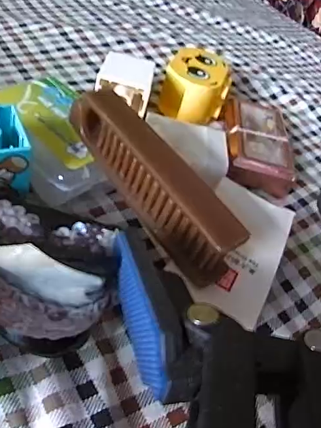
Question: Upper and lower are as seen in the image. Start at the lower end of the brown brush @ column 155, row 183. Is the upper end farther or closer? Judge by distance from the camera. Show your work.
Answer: Ends: upper column 80, row 96; lower column 227, row 271
Axis, lower to upper (right, down, forward): [-0.58, -0.72, 0.37]
Result: Farther

